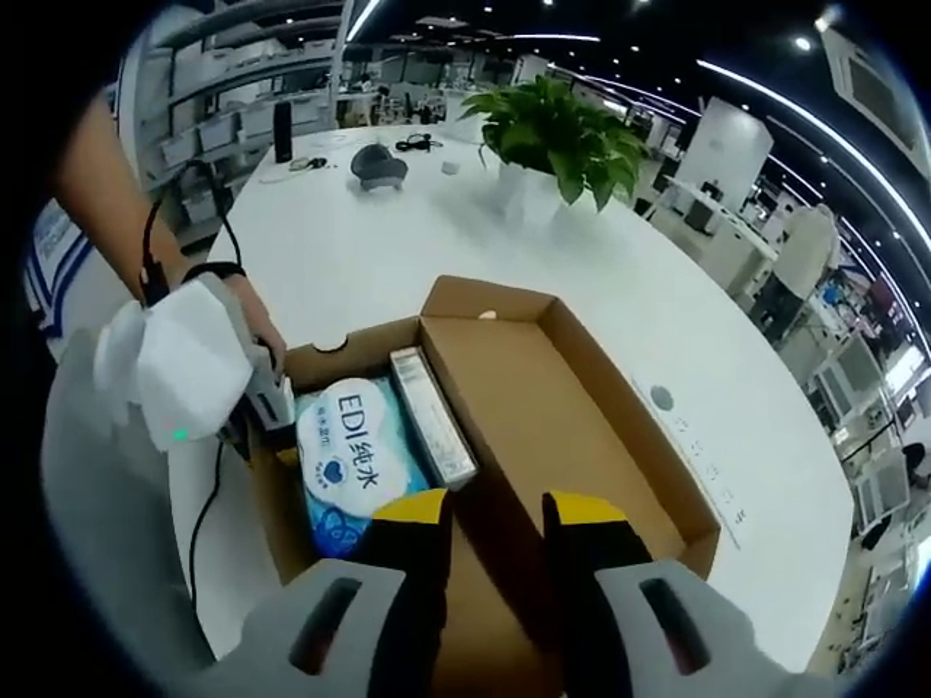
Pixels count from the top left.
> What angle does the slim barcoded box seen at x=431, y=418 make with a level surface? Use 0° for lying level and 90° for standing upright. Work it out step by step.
Ends: upper x=401, y=348; lower x=464, y=486
Axis, lower to upper (right, down, forward): [-0.42, -0.74, 0.52]
Up: [0.15, -0.64, -0.76]
Result: 1°
